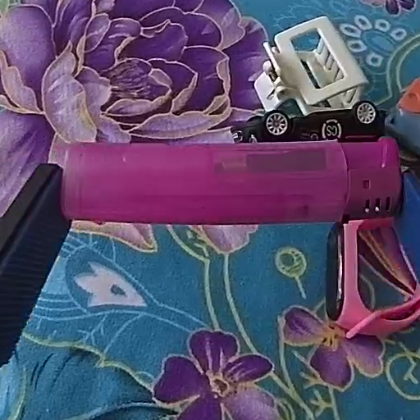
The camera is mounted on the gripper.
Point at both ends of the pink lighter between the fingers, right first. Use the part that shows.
(400,177) and (62,184)
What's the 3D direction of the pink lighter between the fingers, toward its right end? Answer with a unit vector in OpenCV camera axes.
x=1.00, y=-0.02, z=0.04
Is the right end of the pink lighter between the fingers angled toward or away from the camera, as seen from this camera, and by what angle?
away by 5 deg
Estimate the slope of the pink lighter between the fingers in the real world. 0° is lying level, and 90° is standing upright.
3 deg
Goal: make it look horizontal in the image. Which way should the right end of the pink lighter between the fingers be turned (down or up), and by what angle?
turn it down by 1 deg
